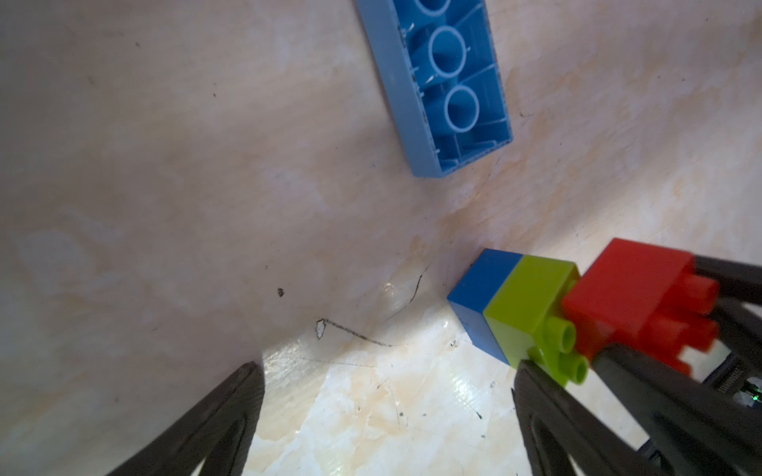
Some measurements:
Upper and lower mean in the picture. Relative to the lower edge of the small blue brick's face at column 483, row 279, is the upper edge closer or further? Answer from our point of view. further
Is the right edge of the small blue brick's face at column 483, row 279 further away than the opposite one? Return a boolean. false
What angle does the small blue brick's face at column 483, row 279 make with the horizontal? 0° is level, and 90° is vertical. 89 deg
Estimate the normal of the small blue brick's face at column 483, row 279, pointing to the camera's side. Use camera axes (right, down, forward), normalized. [-0.62, -0.69, -0.37]
